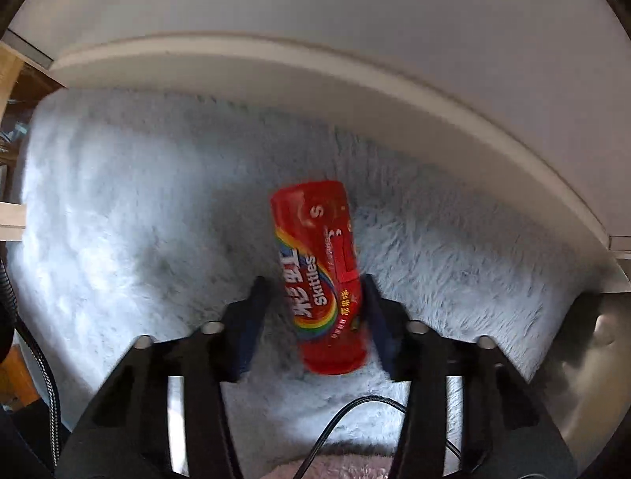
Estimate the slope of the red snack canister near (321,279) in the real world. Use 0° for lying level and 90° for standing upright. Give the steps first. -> Ends: lower (337,374); upper (305,183)
Axis, upper to lower (right, down, forward): x=0.16, y=0.97, z=0.17
Up: x=-0.01, y=0.08, z=-1.00
Result: 6°
